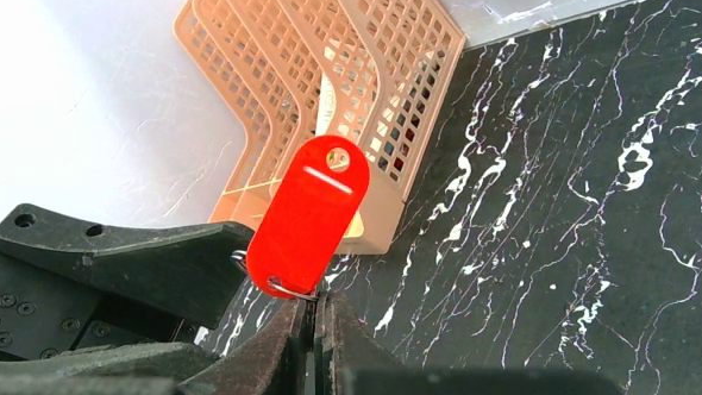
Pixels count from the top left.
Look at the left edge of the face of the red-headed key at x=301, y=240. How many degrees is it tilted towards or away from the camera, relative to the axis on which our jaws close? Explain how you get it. Normal (right, down, forward): x=0.07, y=-0.32, z=-0.95
Line between the fingertips: x=1.00, y=0.01, z=0.05
Result: Towards by 1 deg
